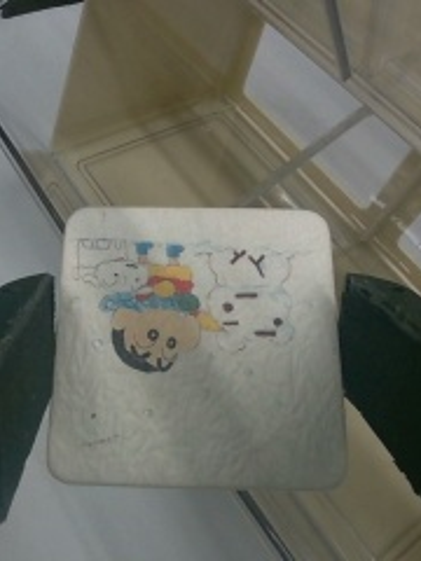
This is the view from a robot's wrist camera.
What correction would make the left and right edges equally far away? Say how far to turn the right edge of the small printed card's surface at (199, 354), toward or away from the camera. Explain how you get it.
Normal (right, down, forward): [0.09, -0.31, -0.95]
Result: Turn it 4 degrees toward the camera.
